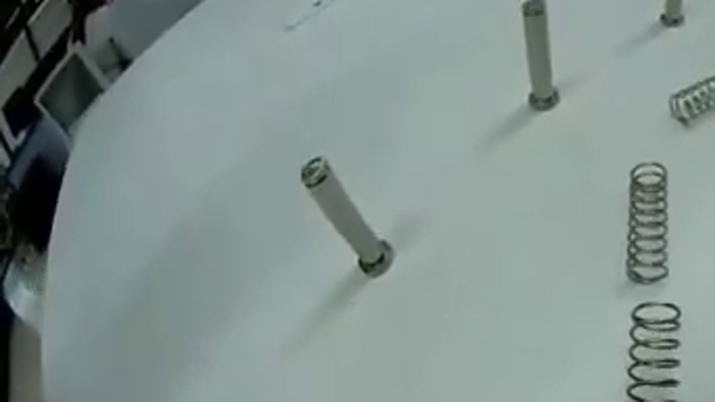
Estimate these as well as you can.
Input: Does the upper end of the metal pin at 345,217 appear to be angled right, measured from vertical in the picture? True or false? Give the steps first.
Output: Ends: upper 307,162; lower 386,270
Result: False.
